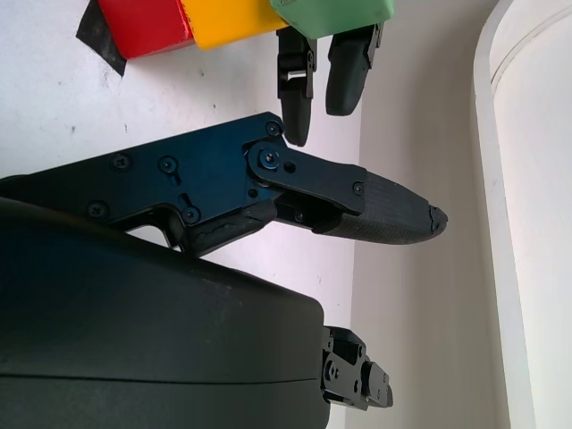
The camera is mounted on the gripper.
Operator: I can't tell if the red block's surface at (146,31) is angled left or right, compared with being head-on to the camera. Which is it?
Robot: left
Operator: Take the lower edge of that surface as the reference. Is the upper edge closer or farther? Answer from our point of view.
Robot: closer
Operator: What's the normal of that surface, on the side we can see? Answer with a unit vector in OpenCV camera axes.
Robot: (-0.30, 0.55, -0.78)
